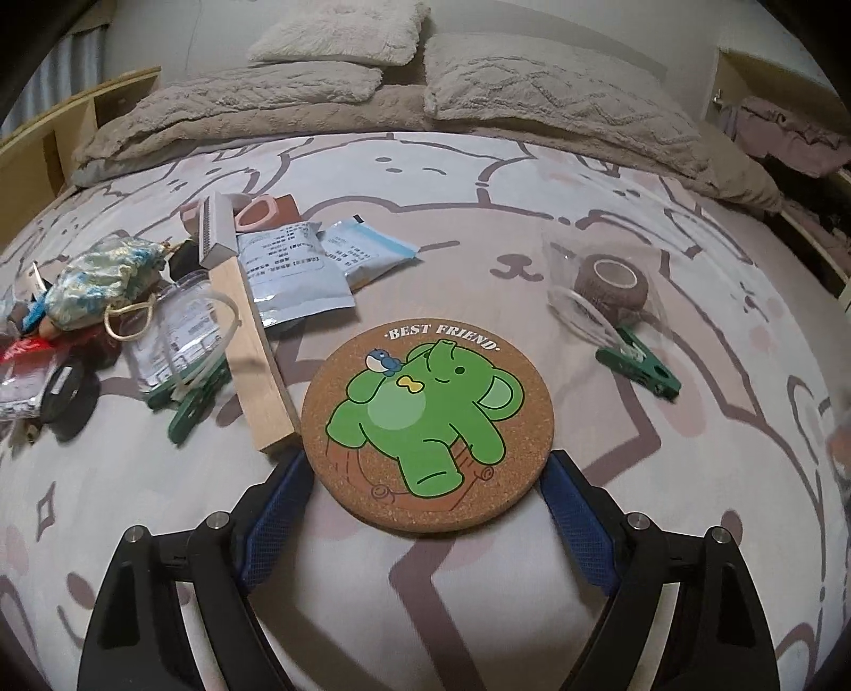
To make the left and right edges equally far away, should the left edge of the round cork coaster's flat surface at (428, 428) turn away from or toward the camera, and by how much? Turn it away from the camera by 2 deg
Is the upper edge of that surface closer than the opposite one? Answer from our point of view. Nope
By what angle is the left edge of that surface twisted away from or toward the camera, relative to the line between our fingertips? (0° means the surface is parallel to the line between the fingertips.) Toward by 2 deg
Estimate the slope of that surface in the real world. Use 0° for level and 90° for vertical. 2 deg
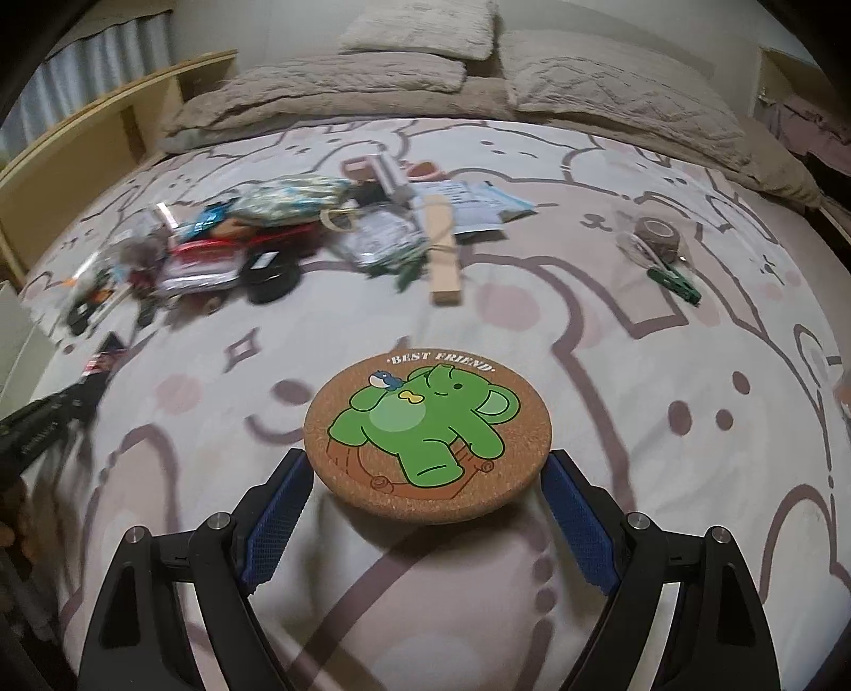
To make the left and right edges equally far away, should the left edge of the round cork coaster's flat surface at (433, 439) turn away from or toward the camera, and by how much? Turn it away from the camera by 1 deg
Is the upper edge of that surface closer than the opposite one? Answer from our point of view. Nope
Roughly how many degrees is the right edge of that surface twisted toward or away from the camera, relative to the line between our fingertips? 0 deg
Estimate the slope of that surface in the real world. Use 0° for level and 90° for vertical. 12 deg
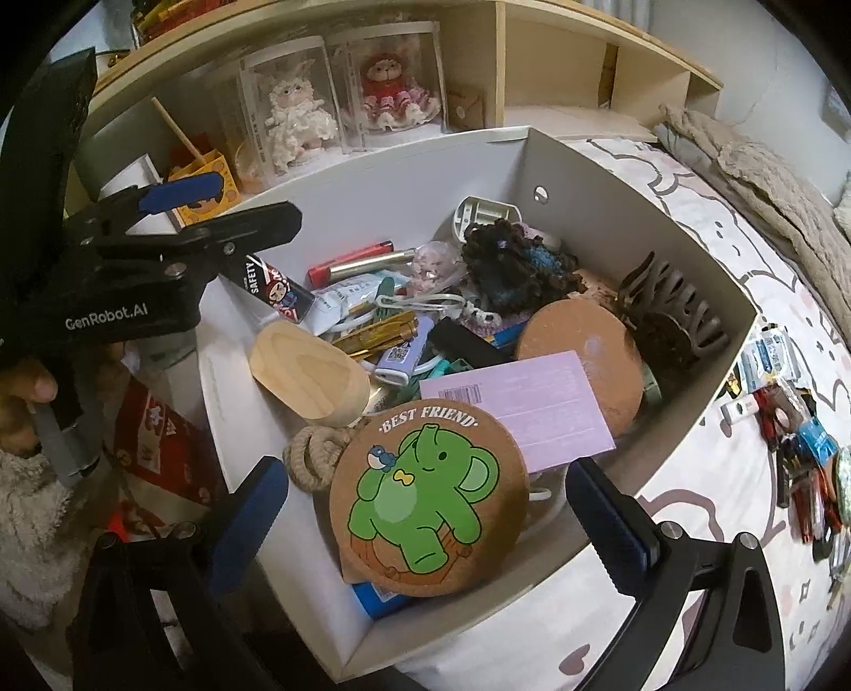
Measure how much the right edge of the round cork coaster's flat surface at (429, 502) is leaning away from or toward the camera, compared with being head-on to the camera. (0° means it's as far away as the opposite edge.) Toward by 18 deg
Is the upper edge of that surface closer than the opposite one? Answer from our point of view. Nope
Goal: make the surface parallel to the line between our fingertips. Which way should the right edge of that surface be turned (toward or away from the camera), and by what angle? Turn it away from the camera by 18 deg
